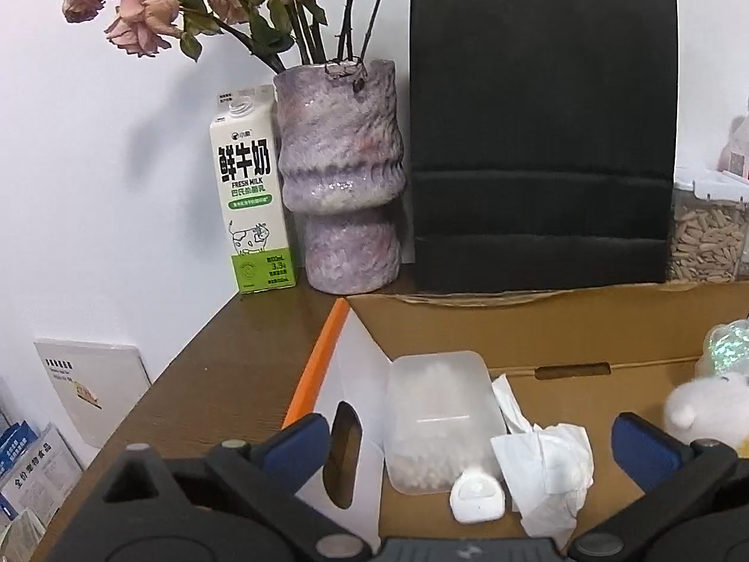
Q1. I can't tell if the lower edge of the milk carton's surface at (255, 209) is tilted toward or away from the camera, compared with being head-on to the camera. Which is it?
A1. away

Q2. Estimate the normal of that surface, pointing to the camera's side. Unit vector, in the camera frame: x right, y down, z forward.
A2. x=0.03, y=0.37, z=-0.93

